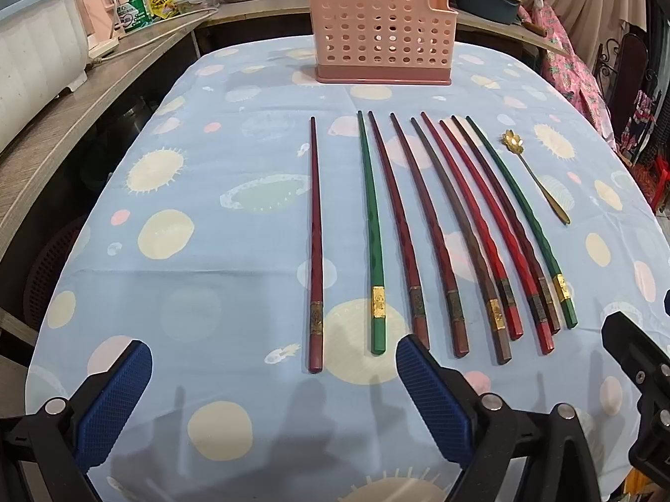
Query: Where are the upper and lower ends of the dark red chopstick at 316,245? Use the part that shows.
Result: 312,117 and 315,373
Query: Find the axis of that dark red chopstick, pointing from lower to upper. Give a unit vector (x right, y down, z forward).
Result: (-0.04, -0.82, 0.57)
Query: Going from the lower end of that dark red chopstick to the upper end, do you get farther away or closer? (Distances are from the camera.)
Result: Farther away.
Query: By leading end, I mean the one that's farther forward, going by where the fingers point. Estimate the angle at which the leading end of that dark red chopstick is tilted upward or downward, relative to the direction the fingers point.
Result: 40 degrees upward.
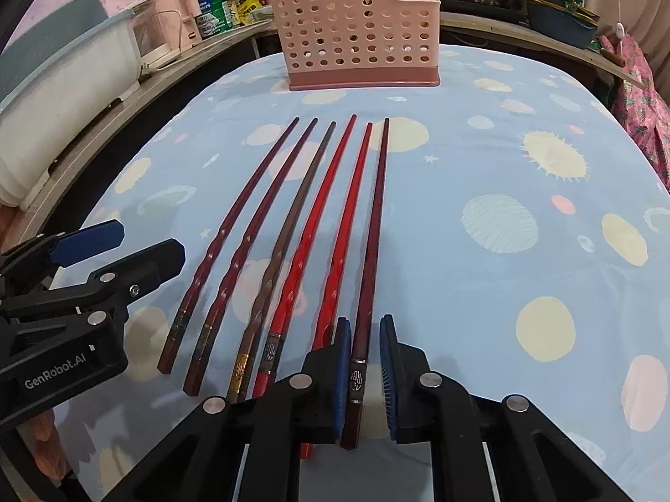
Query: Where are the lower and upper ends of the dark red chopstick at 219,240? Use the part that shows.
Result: 162,373 and 298,117
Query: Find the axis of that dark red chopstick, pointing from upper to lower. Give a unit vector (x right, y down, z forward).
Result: (-0.25, 0.81, -0.52)
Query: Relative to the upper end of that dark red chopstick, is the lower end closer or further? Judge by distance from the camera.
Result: Closer.
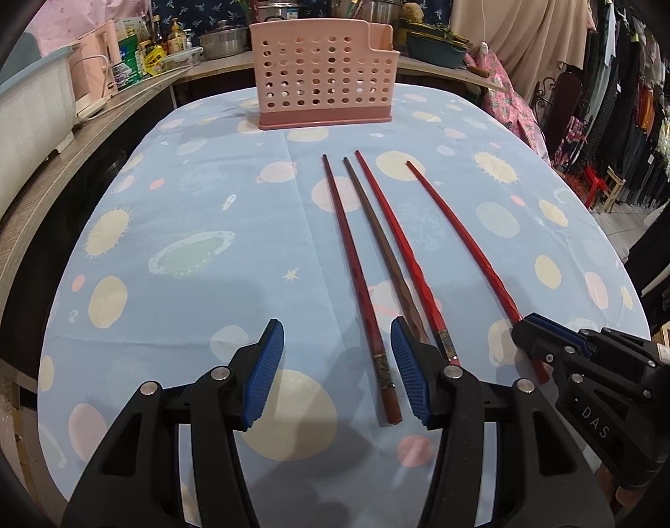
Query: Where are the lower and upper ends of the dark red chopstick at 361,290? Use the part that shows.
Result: 394,424 and 324,154
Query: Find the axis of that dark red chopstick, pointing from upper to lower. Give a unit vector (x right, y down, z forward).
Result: (0.17, 0.80, -0.57)
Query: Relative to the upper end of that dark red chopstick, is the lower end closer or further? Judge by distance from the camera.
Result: Closer.
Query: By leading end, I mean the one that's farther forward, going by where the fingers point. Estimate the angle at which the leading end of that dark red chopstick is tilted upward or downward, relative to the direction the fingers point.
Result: 37 degrees upward.
